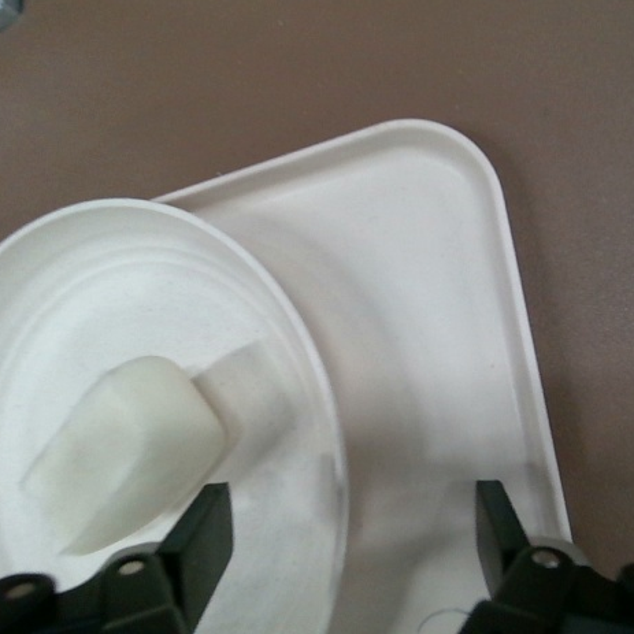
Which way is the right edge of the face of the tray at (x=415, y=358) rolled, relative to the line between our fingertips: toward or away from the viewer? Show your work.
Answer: Normal (right, down, forward): (-0.44, -0.07, -0.90)
Line between the fingertips: (0.99, -0.01, -0.13)
Result: Toward.
